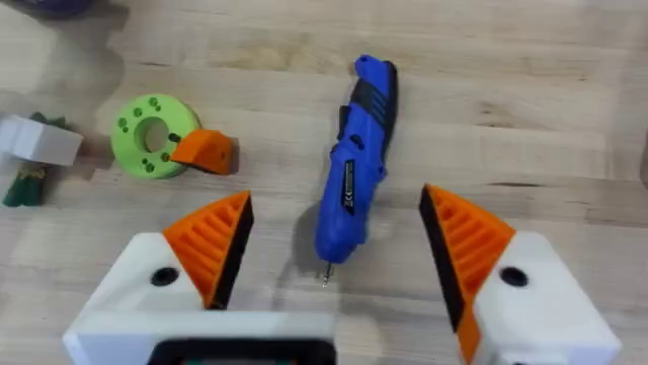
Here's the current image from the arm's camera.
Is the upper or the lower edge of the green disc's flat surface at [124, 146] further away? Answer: Upper.
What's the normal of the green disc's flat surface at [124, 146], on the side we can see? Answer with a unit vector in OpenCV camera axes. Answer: x=-0.07, y=-0.10, z=-0.99
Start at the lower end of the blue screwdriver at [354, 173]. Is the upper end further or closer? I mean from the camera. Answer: Further.
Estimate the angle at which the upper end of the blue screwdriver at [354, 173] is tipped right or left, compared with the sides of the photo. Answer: 15 degrees right.
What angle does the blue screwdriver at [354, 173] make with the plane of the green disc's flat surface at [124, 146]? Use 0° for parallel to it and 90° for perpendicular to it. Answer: 3 degrees.
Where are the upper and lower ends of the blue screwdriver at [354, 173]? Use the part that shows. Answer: [384, 58] and [325, 285]
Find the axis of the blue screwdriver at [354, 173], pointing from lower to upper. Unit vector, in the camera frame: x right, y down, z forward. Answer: x=0.26, y=-0.96, z=0.13
